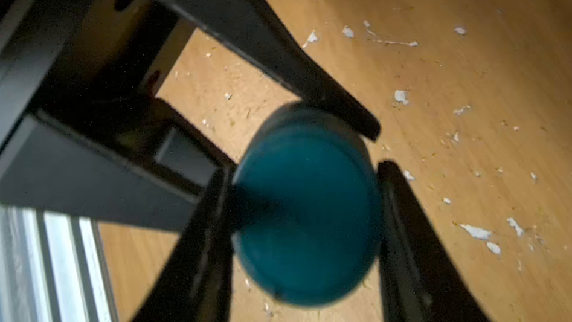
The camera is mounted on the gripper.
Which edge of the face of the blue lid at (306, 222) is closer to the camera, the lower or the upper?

The upper edge

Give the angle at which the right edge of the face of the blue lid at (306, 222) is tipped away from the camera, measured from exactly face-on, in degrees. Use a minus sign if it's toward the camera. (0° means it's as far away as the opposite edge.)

-3

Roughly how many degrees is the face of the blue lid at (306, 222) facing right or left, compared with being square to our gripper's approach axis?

Left by 5°

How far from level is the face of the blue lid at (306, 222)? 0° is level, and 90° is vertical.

18°

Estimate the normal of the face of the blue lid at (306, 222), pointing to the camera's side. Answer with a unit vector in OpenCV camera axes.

(-0.09, 0.25, -0.96)

